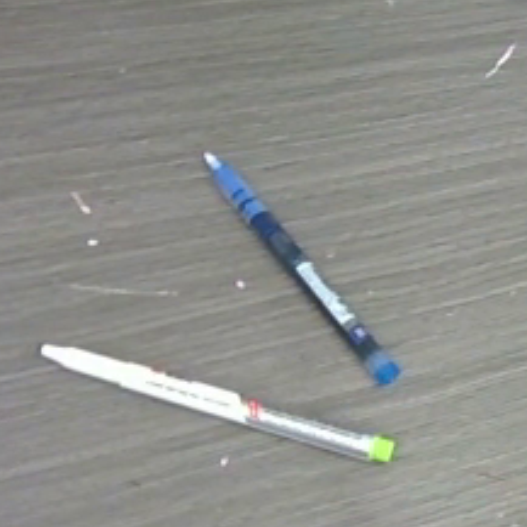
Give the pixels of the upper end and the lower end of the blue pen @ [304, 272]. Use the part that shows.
[205, 153] and [393, 380]

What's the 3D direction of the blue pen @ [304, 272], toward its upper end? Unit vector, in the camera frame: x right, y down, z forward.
x=-0.54, y=-0.71, z=0.45

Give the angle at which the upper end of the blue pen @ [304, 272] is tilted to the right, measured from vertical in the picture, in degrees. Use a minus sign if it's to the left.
-40

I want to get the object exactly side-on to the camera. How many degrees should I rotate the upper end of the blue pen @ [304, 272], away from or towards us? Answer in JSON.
{"turn": "towards", "degrees": 26}

